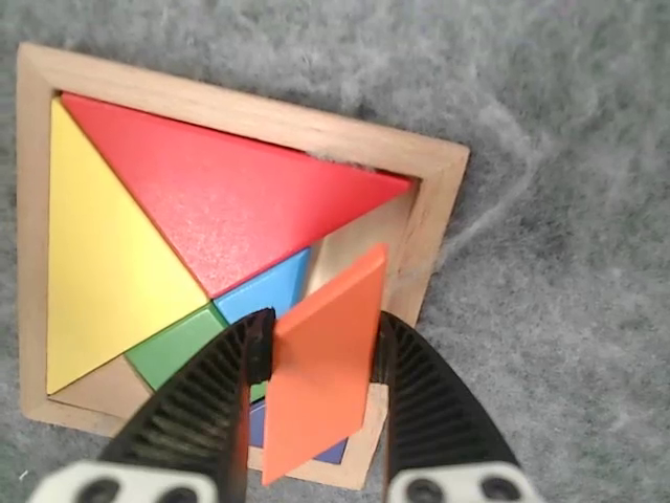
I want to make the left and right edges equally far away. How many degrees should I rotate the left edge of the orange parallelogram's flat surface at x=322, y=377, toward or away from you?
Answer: turn it 5° away from me
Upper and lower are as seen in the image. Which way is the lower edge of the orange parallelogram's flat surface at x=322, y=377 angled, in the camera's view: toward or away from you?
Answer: away from me
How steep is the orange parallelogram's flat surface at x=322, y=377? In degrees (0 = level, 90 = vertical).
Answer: 13°
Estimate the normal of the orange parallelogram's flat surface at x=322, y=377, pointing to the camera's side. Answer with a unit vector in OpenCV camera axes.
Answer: x=0.09, y=0.48, z=-0.87
